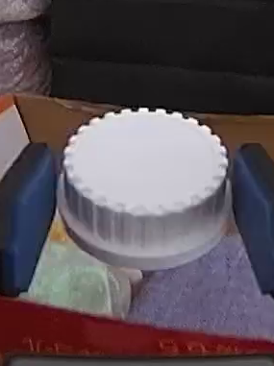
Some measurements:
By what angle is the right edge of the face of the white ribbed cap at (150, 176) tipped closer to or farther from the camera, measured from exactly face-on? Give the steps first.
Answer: Normal (right, down, forward): [-0.04, -0.75, -0.67]
Result: 3 degrees closer
